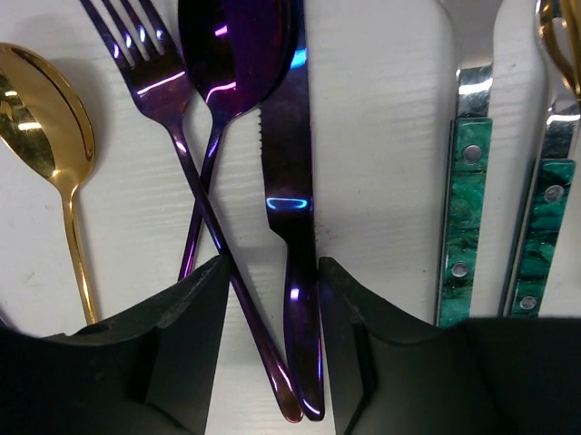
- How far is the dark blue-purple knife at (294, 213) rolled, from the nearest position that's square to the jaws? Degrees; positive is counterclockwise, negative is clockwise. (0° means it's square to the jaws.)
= 4
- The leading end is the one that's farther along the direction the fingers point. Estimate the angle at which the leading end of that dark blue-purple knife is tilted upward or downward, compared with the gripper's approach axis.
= upward by 57°
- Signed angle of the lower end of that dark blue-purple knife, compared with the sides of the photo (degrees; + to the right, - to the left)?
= 3
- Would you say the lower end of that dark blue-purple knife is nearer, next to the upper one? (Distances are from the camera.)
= no
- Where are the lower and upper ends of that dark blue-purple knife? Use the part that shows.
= (305, 420) and (282, 1)
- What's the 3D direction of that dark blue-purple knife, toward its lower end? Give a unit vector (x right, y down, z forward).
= (0.06, 0.96, 0.28)
